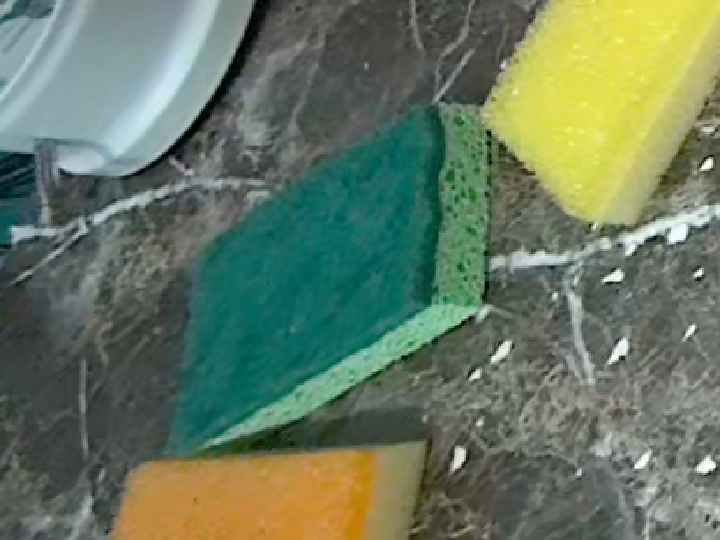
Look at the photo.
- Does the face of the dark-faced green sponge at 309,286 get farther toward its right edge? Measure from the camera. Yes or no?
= no
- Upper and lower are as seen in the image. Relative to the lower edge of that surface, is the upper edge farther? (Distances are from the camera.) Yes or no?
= yes
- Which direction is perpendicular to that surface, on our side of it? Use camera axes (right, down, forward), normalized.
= (-0.87, -0.12, -0.47)
